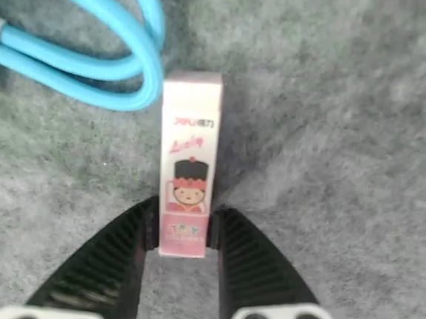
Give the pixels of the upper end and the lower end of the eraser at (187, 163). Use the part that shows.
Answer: (193, 71) and (181, 256)
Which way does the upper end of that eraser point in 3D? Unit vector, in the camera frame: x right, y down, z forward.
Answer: [0.09, -0.84, -0.54]
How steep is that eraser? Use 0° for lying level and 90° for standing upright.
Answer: 6 degrees
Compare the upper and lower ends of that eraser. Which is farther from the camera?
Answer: Lower
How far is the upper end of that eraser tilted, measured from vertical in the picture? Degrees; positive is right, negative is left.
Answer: 4
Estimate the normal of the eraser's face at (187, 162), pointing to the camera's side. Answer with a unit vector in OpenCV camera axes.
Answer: [-0.11, 0.53, -0.84]
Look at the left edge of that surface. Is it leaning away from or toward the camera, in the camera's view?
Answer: Away
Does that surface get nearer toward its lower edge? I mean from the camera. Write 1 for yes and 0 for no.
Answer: 0
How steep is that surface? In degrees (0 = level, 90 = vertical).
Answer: 8 degrees
